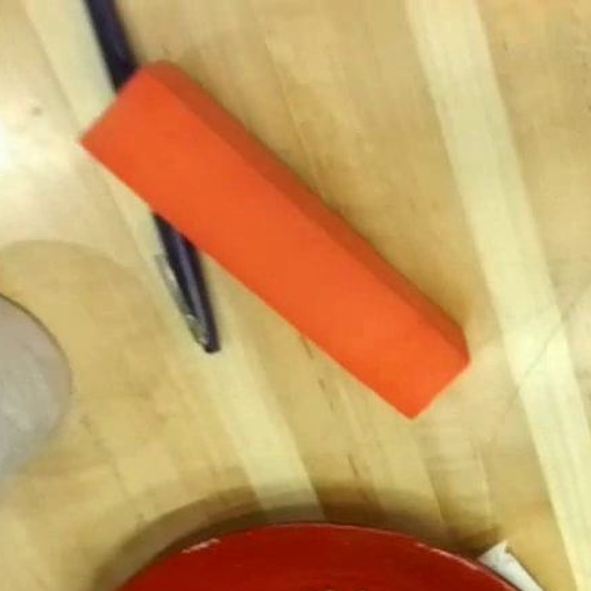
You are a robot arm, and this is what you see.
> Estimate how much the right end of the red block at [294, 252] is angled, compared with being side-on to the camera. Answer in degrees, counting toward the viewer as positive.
-6
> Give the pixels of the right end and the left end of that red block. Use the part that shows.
[446, 389] and [114, 91]
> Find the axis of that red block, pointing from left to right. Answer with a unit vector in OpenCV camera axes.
[0.73, 0.67, 0.13]
